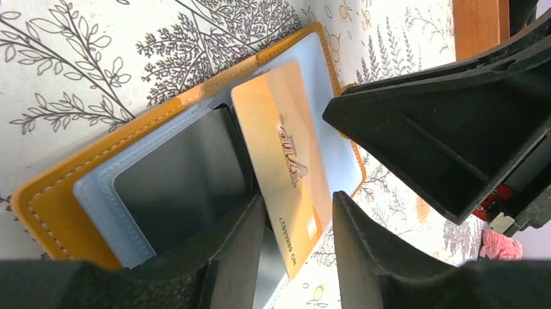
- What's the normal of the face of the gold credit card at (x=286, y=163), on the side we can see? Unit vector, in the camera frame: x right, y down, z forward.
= x=0.82, y=-0.02, z=-0.58
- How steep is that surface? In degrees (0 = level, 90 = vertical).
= 7 deg.
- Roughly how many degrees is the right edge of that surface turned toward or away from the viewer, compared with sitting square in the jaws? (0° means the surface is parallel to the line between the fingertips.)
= Away by 59 deg.
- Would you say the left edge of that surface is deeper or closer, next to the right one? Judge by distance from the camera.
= Closer.
